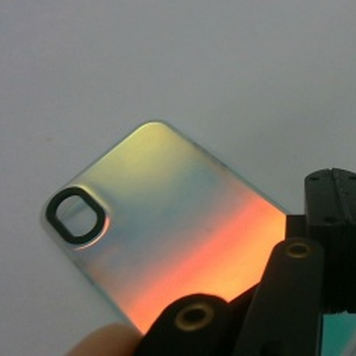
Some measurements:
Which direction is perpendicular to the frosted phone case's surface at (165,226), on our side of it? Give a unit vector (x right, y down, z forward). [-0.31, -0.51, -0.80]
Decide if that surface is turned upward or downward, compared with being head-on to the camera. Up.
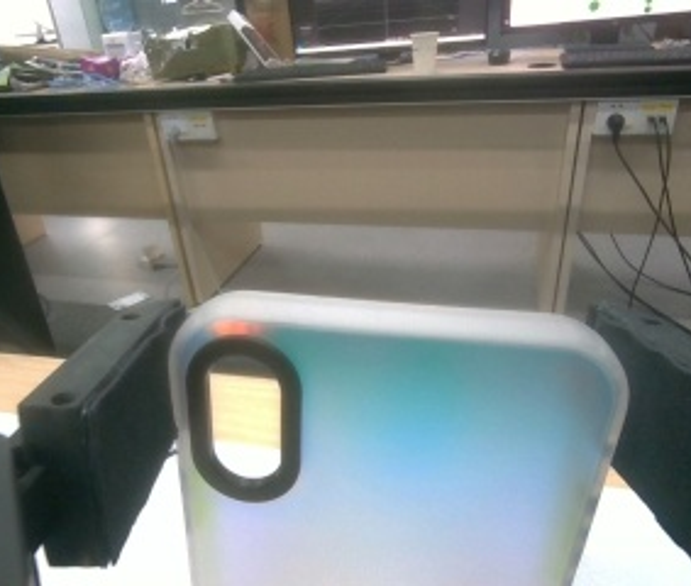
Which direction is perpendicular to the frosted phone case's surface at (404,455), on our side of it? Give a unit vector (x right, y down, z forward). [-0.02, 0.34, -0.94]
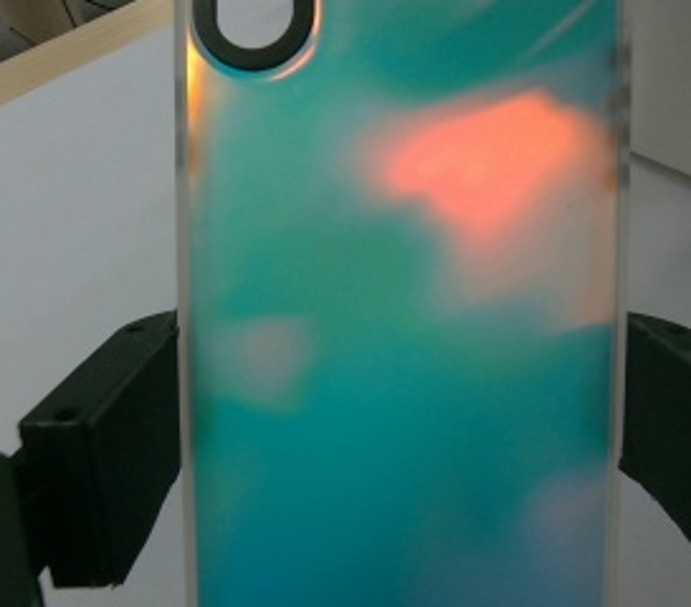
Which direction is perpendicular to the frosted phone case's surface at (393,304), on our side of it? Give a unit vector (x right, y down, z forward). [-0.03, 0.04, -1.00]
